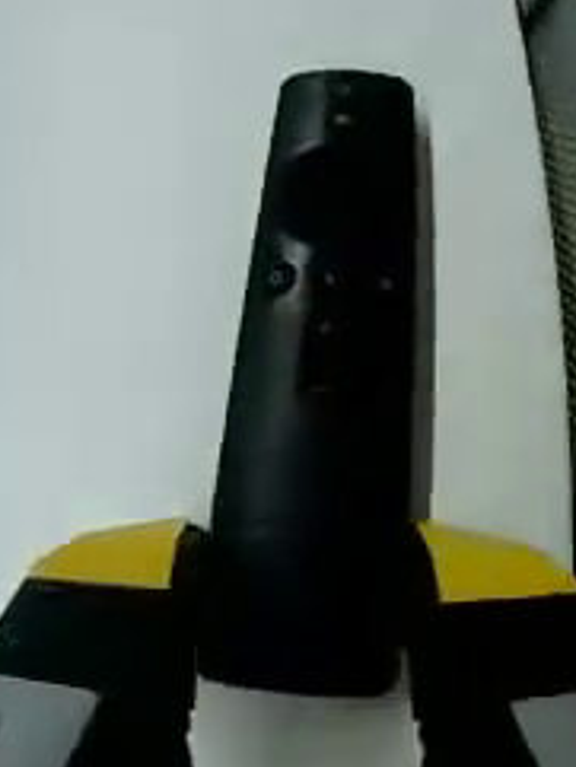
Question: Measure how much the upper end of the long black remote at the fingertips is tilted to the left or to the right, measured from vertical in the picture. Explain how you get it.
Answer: Ends: upper x=345, y=71; lower x=301, y=695
Result: 4° to the right

